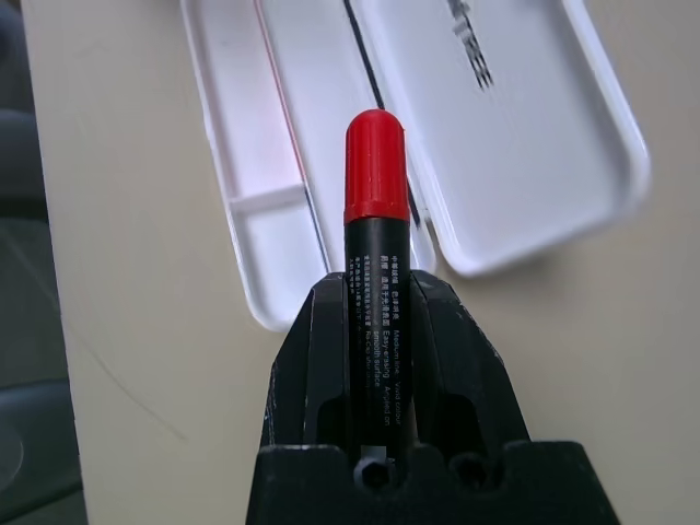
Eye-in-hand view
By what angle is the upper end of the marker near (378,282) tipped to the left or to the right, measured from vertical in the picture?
Left by 2 degrees
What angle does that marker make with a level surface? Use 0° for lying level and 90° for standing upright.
0 degrees
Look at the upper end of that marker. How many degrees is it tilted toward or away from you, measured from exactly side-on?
Away by 11 degrees
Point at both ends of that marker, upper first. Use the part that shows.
(372,109) and (383,462)
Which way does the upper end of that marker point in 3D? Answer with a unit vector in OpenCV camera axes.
x=-0.02, y=-0.98, z=0.22
